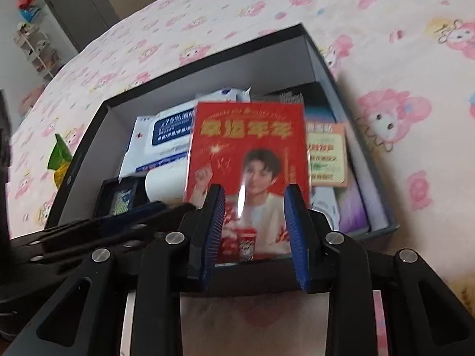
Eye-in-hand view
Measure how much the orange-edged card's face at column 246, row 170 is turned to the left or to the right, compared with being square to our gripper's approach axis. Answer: Right by 3 degrees.
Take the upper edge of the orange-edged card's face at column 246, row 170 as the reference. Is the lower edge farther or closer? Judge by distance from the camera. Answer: Closer.
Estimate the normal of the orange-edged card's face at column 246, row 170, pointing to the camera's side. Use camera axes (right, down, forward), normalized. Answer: x=-0.02, y=-0.27, z=-0.96
